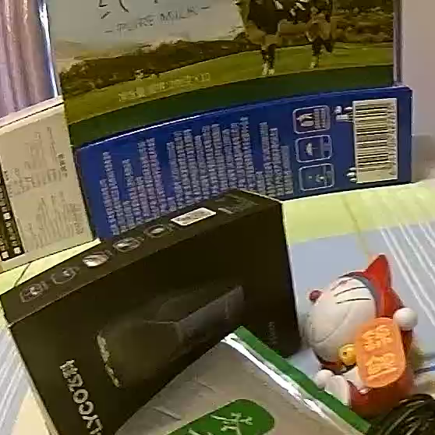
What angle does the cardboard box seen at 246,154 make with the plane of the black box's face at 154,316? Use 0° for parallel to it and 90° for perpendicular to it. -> 27 degrees
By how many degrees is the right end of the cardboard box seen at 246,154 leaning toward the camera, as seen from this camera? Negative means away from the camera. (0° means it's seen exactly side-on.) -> 1
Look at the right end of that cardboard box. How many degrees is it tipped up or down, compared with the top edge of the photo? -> 11 degrees up
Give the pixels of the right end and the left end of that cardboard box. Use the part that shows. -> 413,133 and 82,195
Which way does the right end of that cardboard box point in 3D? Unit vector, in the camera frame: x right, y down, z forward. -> x=0.98, y=-0.17, z=-0.08
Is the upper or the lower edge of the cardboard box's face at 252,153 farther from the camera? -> the lower edge
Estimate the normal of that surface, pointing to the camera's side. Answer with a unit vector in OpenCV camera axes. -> x=-0.02, y=0.31, z=-0.95
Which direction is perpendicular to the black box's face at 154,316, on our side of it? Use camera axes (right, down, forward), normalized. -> x=0.42, y=0.12, z=-0.90
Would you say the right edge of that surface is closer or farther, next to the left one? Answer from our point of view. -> farther
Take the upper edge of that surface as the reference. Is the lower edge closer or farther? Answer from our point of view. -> farther
